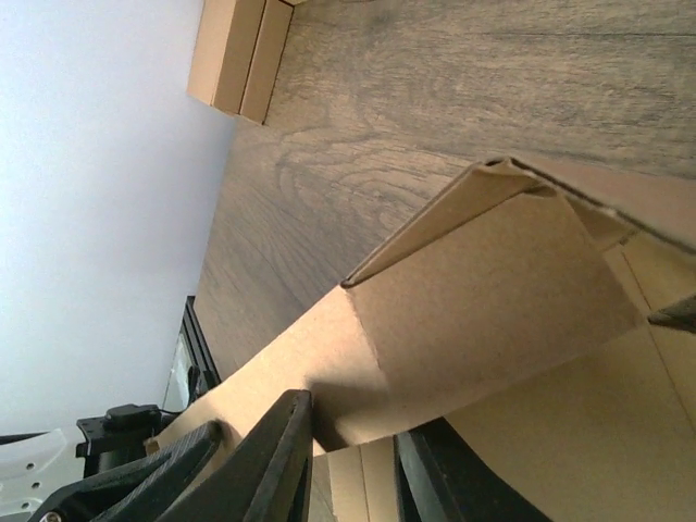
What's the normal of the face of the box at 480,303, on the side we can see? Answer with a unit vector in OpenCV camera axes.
[-0.51, 0.01, -0.86]

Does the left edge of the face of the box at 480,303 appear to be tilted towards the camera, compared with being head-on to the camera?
no

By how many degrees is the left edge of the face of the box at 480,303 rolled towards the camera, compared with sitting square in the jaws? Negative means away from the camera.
-30

